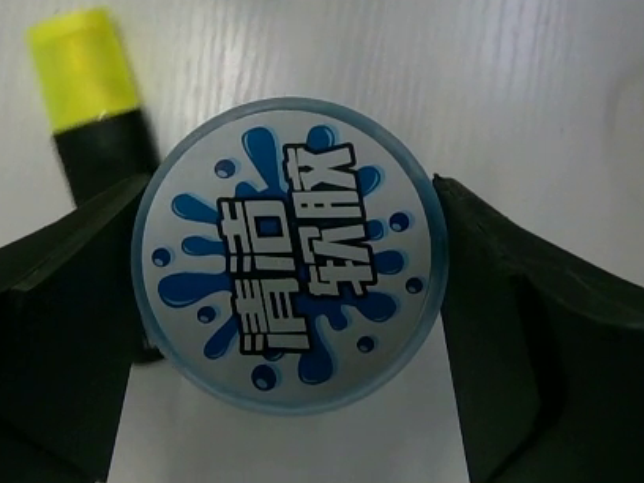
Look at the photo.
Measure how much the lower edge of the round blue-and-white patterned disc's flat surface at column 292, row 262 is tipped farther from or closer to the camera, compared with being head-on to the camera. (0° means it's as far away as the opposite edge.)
9° farther from the camera
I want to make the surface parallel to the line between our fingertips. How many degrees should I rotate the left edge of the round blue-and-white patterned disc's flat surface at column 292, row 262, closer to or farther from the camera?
0°
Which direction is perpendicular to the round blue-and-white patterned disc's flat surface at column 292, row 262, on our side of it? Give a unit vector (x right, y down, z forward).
[0.01, 0.12, -0.99]
